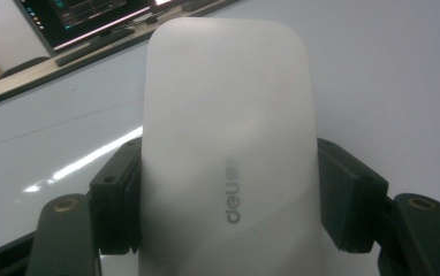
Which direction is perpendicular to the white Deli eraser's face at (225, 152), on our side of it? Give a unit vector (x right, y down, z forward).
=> x=0.12, y=-0.18, z=-0.98
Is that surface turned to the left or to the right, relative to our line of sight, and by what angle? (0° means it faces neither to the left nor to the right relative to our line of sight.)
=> right by 8°
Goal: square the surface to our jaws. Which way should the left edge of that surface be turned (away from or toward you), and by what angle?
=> turn it away from me by 3°
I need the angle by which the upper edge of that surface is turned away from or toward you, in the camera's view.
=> away by 7°
